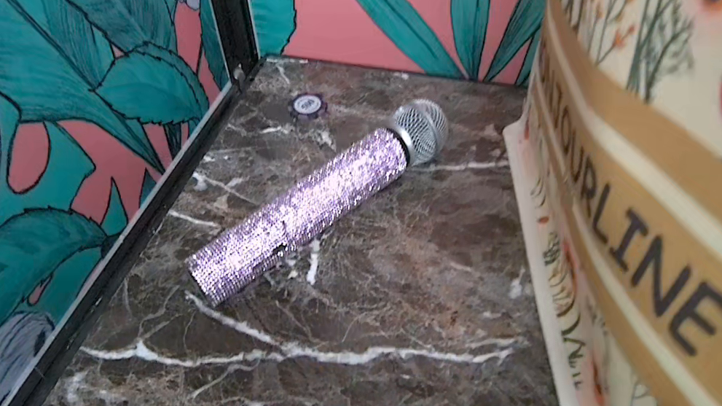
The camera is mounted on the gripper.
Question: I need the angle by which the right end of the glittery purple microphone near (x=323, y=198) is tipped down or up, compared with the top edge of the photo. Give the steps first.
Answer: Ends: right (x=442, y=112); left (x=200, y=288)
Result: 36° up

